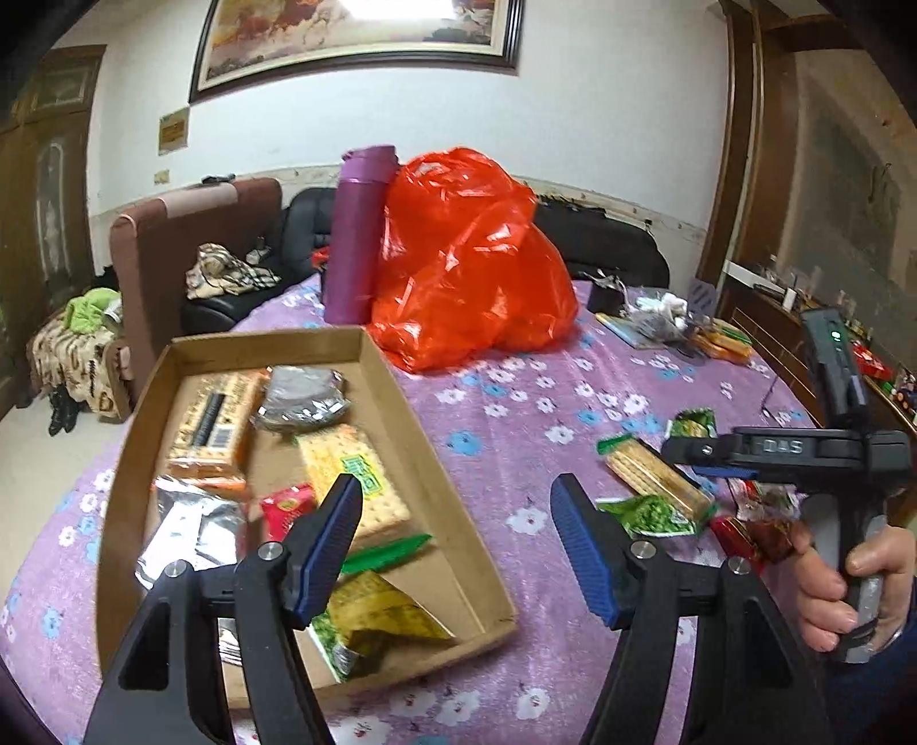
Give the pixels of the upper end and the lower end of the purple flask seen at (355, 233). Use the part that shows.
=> (373, 142) and (343, 325)
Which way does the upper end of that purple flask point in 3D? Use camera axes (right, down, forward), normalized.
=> [0.20, -0.91, -0.37]
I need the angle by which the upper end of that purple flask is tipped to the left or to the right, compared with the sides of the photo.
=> right by 9 degrees
